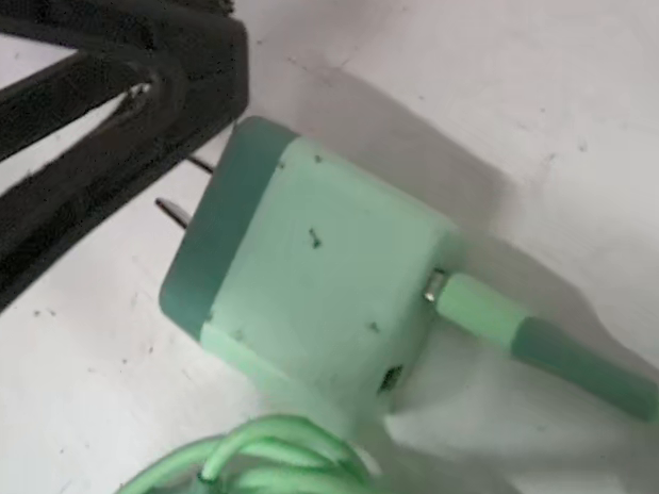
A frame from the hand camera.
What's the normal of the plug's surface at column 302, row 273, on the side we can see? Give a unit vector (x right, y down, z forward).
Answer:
x=-0.28, y=-0.01, z=-0.96
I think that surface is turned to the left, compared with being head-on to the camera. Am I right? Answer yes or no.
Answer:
Yes.
